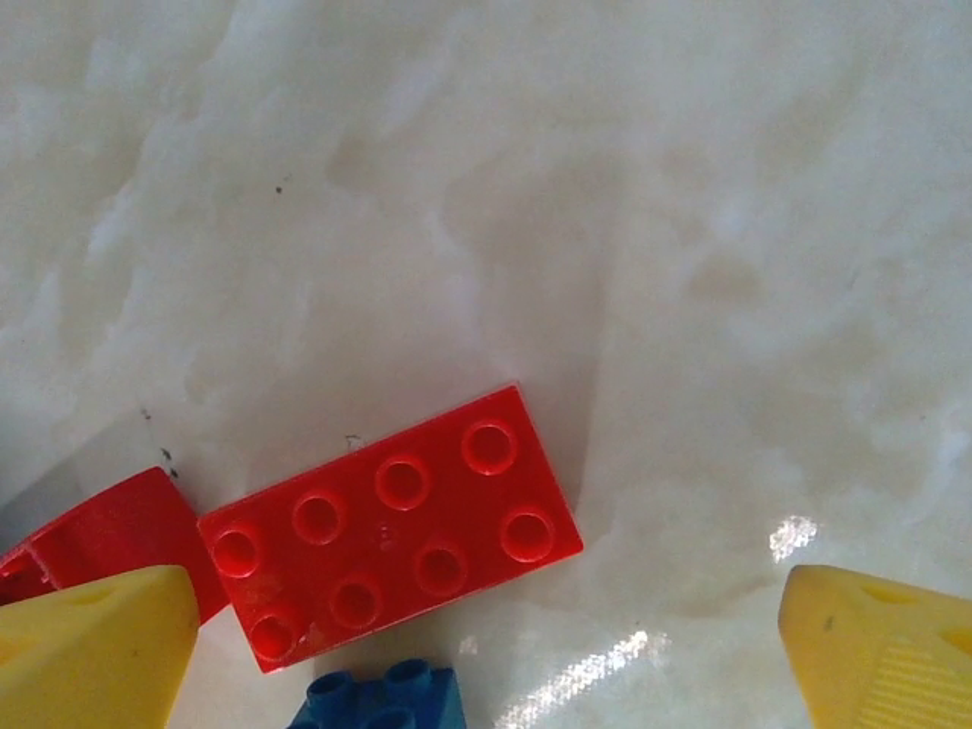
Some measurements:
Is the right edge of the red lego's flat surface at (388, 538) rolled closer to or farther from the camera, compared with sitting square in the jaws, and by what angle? 4 deg closer to the camera.
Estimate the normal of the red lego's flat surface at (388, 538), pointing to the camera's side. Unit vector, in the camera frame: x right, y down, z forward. (-0.06, 0.04, -1.00)
